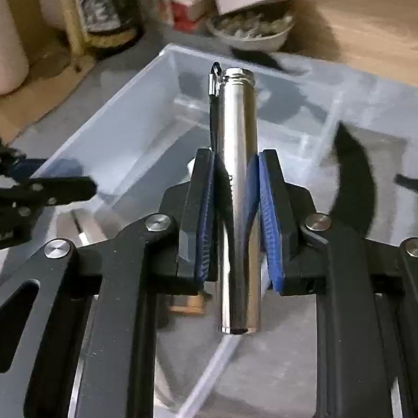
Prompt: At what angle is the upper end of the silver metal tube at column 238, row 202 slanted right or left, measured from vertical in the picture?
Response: 0°

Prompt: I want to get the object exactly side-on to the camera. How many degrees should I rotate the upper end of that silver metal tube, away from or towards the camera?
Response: turn it 12° towards the camera

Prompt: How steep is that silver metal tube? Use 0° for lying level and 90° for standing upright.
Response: 20°

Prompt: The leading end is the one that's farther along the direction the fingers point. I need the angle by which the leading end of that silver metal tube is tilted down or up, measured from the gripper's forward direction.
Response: 44° up

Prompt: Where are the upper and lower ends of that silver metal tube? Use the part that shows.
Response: column 238, row 68 and column 237, row 334

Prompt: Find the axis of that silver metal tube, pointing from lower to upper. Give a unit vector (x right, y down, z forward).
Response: x=0.03, y=-0.99, z=0.16

